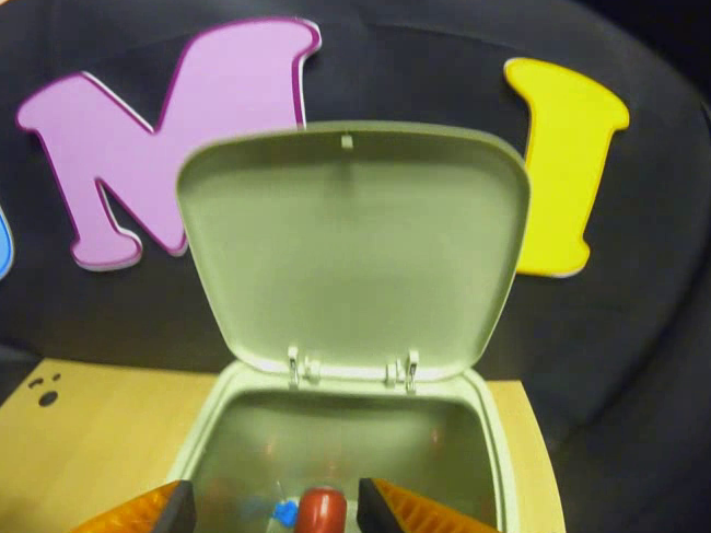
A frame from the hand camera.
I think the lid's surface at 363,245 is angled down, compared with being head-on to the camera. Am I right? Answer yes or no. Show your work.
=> Normal (right, down, forward): (-0.05, 0.52, -0.85)
Result: Yes.
